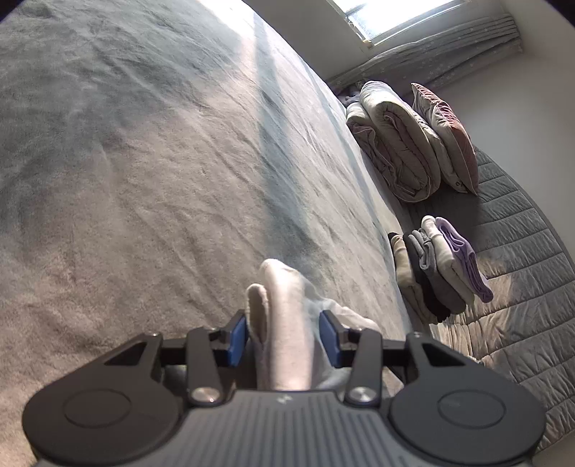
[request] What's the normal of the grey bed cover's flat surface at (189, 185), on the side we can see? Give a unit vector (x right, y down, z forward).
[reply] (0.77, -0.44, -0.47)
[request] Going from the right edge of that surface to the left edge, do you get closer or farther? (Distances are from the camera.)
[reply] Closer
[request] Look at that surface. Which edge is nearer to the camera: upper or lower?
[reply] Lower
